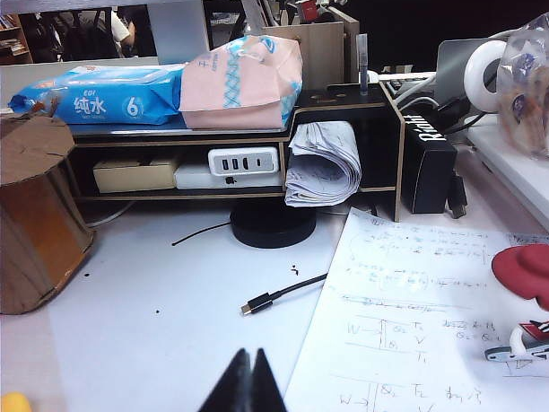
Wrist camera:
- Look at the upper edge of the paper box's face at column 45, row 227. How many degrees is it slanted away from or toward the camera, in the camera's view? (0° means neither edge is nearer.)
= Away by 3 deg
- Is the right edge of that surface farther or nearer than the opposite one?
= Farther
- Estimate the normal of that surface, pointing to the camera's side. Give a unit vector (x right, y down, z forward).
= x=0.99, y=-0.06, z=-0.14
